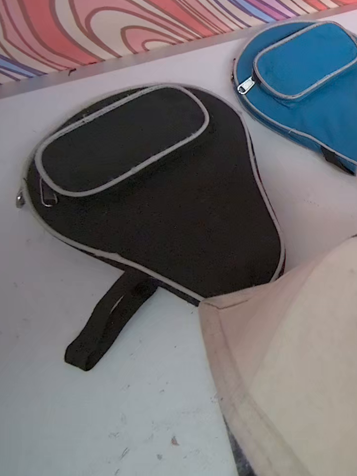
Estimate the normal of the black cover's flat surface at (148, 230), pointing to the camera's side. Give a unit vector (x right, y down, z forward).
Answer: [-0.37, -0.23, -0.90]
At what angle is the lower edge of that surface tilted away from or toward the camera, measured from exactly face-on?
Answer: 16° toward
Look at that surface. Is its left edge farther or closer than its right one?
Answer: Farther
